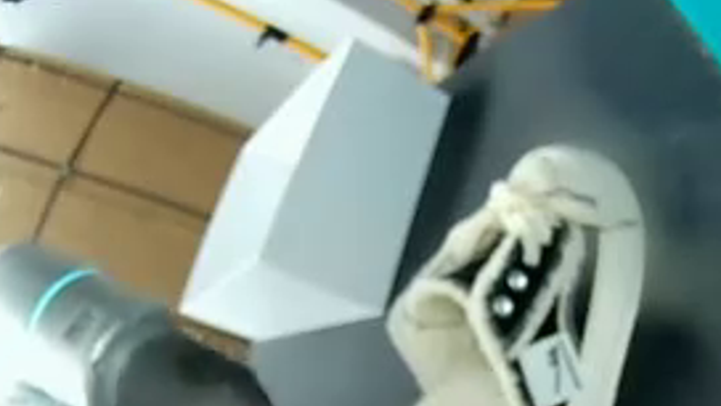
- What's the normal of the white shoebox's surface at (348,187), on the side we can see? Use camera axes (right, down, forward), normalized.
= (0.49, -0.25, -0.83)
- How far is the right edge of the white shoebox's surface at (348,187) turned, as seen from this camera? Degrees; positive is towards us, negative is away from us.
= -30
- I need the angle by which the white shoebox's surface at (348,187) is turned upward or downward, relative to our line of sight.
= Upward by 18 deg
